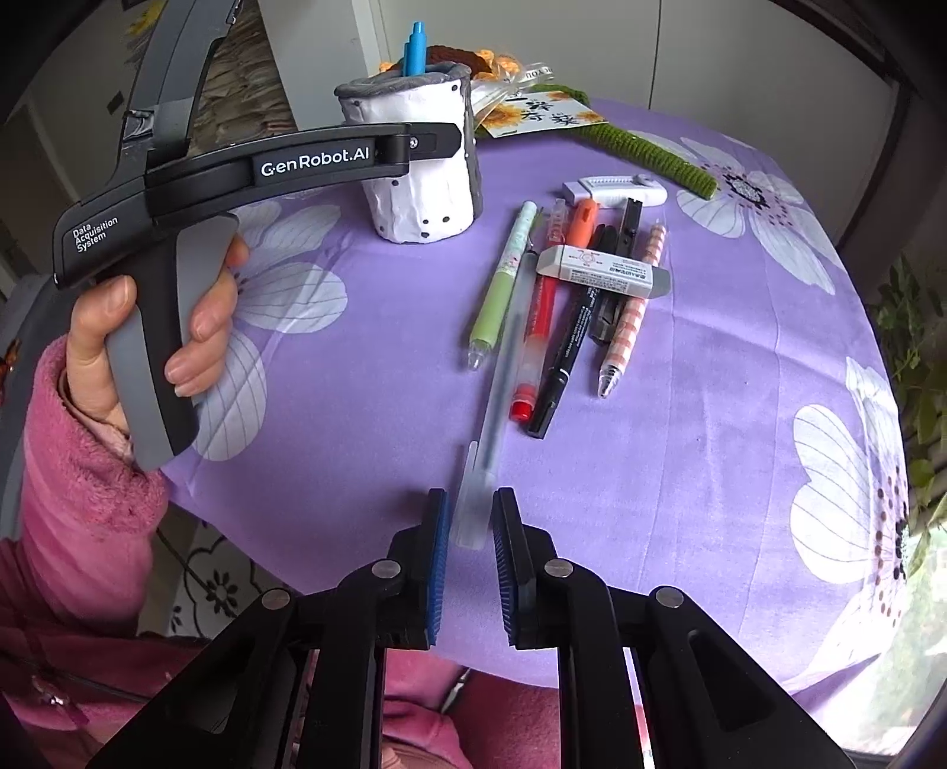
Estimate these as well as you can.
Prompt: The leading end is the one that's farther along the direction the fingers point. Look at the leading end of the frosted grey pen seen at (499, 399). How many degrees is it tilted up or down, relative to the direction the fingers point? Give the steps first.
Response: Ends: upper (530, 251); lower (464, 547)
Axis, lower to upper (right, down, forward): [0.23, -0.86, 0.45]
Fingers: [-0.01, -0.20, 0.98]
Result: 51 degrees up

